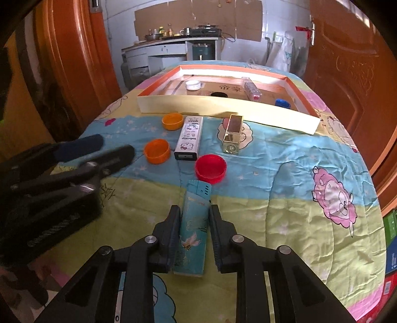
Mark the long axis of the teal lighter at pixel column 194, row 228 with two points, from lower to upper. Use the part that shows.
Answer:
column 187, row 276 and column 200, row 180
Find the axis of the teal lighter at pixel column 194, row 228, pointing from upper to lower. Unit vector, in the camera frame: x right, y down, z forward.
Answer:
(-0.11, 0.77, -0.62)
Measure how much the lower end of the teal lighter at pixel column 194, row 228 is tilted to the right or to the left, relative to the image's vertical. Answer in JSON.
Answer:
{"direction": "left", "degrees": 8}
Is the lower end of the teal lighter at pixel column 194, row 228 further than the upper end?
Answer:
no
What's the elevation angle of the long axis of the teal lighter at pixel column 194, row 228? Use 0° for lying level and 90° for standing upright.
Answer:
3°
